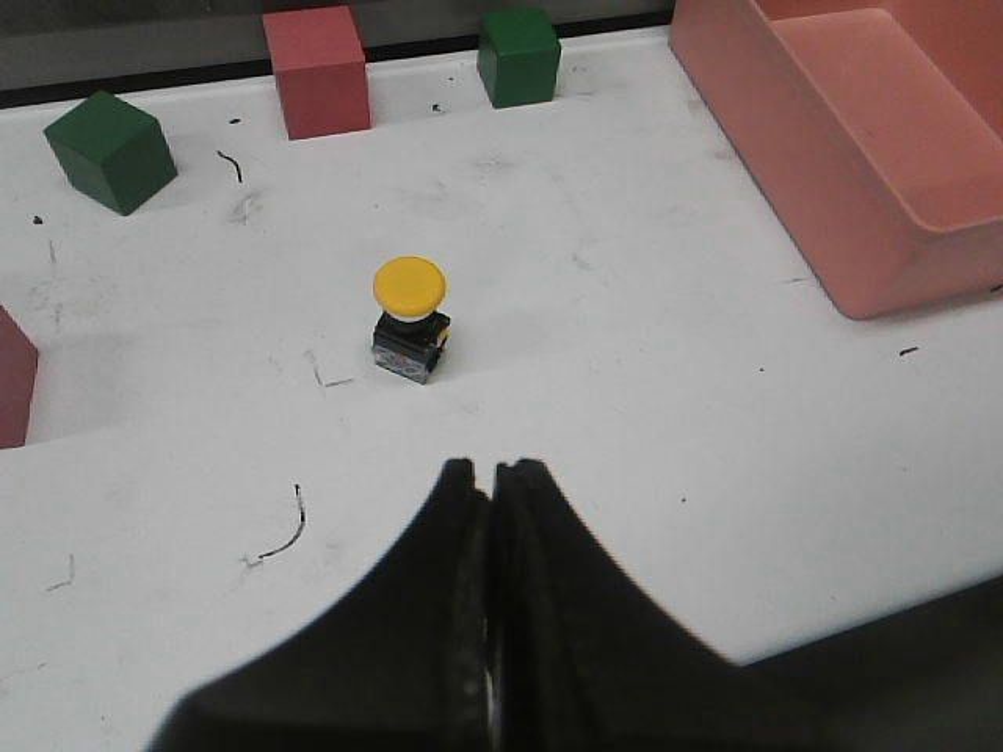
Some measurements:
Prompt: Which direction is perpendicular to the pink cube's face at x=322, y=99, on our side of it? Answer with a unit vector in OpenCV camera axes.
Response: (0.27, 0.85, -0.45)

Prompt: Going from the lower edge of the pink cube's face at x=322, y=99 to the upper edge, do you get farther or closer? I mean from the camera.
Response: Closer.

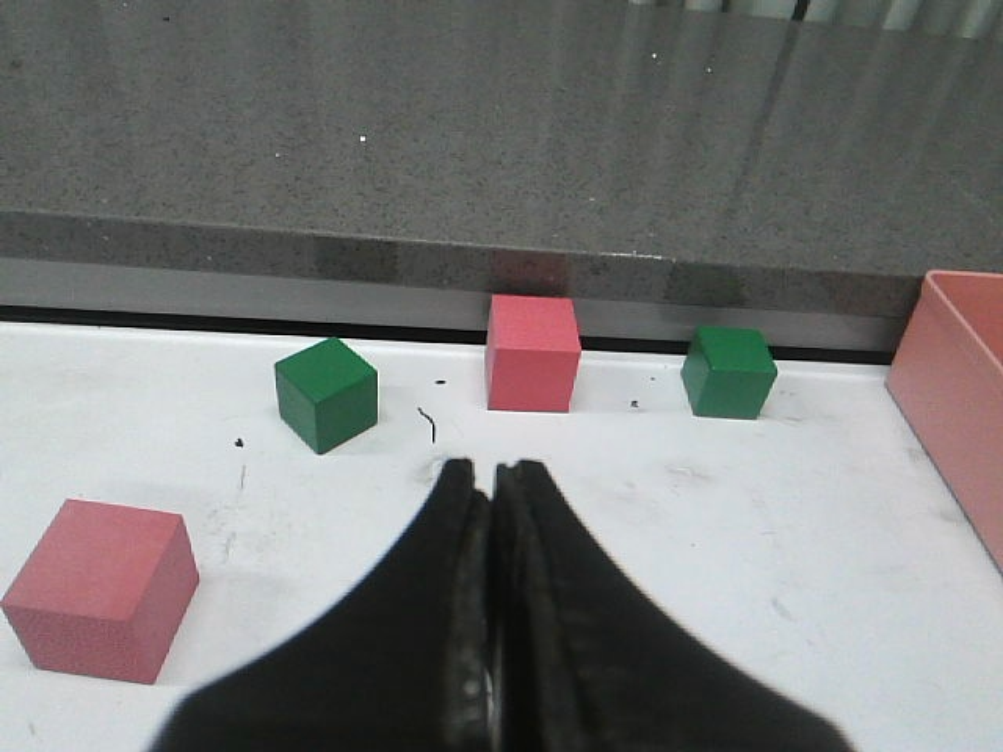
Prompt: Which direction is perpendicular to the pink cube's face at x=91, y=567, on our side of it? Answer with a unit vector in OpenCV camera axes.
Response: (0.12, -0.73, -0.67)

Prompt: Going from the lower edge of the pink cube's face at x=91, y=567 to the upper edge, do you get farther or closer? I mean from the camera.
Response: Farther.

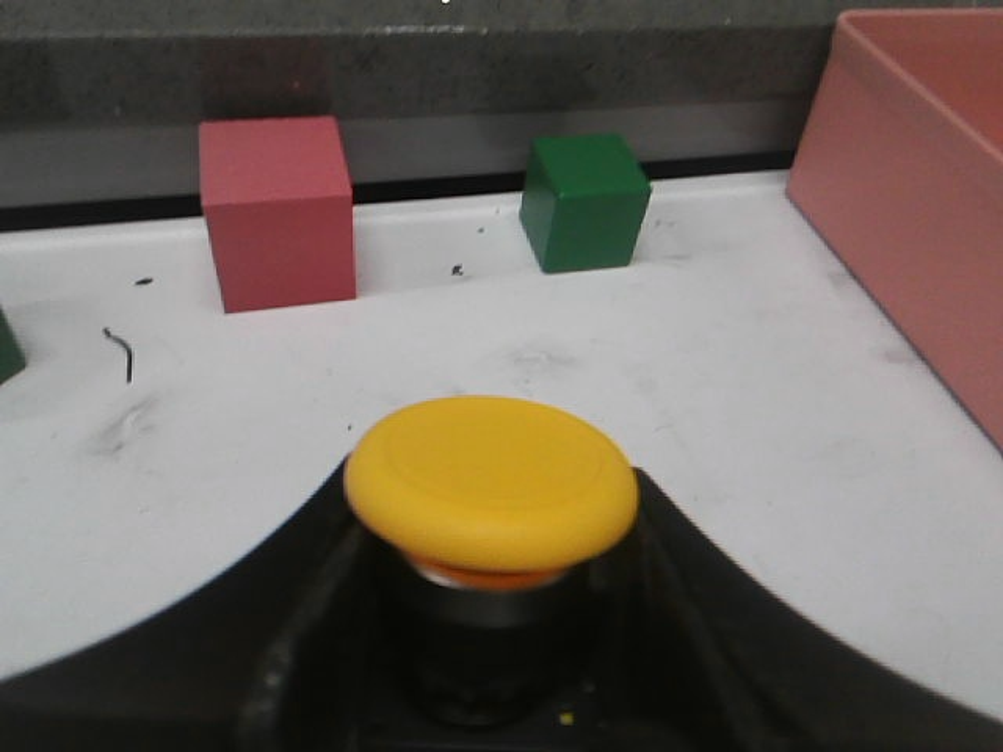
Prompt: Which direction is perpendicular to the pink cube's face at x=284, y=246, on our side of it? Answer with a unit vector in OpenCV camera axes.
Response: (0.26, 0.75, -0.61)

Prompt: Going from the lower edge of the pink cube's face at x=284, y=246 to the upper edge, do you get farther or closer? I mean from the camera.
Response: Closer.

